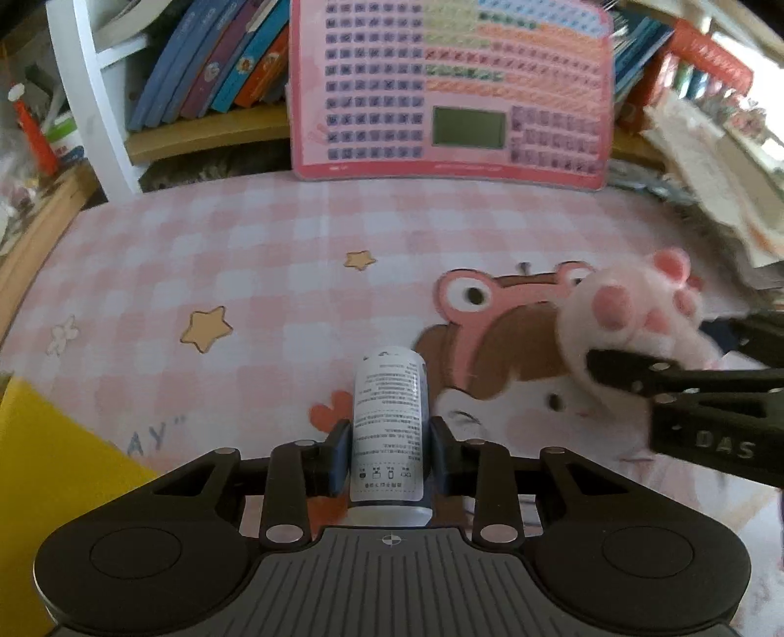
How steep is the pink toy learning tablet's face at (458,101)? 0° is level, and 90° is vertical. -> 66 deg
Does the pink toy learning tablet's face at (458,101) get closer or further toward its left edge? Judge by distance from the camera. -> Closer
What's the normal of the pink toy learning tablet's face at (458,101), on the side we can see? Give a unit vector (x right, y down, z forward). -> x=0.09, y=0.46, z=-0.89
